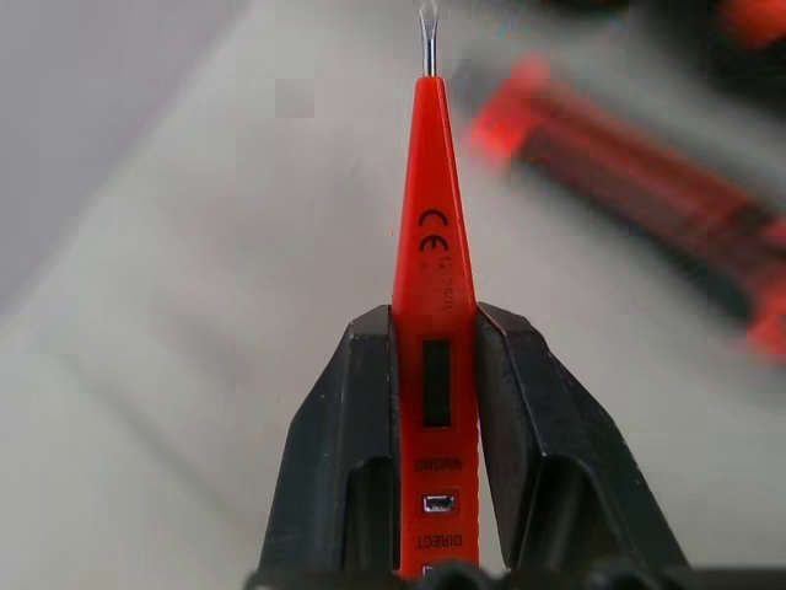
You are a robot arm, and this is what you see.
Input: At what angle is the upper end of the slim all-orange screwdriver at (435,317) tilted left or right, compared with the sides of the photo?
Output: 2 deg left
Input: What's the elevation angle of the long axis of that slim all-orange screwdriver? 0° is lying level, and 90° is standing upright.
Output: 12 deg
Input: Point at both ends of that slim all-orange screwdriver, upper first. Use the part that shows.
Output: (427,68) and (442,578)
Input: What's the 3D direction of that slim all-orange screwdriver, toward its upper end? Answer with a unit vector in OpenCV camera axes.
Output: (-0.03, -1.00, 0.01)
